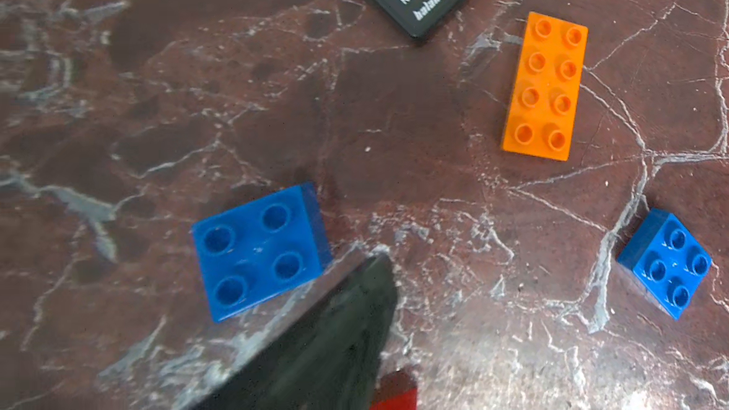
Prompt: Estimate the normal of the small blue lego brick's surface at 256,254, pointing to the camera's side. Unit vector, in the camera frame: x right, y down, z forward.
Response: (-0.07, 0.08, -0.99)

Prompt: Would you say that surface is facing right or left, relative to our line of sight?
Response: left

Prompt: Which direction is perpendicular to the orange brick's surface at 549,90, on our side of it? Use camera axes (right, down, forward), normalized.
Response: (-0.10, 0.11, -0.99)

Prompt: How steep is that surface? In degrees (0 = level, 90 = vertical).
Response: 1°

